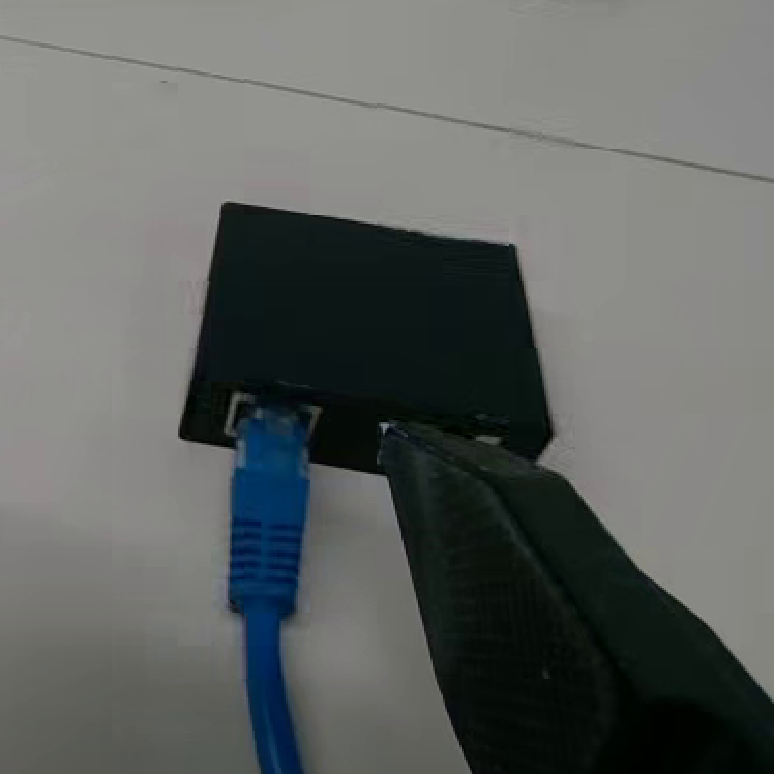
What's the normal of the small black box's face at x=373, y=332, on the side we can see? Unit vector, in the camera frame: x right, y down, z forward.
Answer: (0.29, -0.65, -0.70)
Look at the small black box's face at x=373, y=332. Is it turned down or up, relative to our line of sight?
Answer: Up.
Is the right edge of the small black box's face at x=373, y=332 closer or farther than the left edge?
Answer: Farther.
